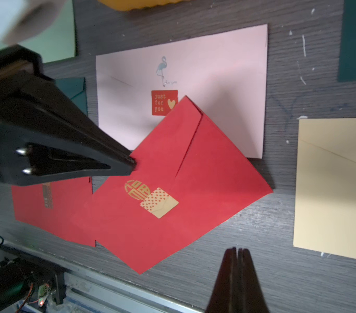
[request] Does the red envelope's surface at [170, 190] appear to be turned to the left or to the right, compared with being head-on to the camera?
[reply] Left
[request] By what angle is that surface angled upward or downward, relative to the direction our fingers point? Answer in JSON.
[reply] {"direction": "none", "degrees": 0}
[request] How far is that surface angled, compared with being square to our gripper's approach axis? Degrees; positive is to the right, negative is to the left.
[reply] -1
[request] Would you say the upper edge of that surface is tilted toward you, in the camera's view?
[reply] Yes
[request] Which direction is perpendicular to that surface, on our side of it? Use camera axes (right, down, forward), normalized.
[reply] x=-0.34, y=0.45, z=-0.83
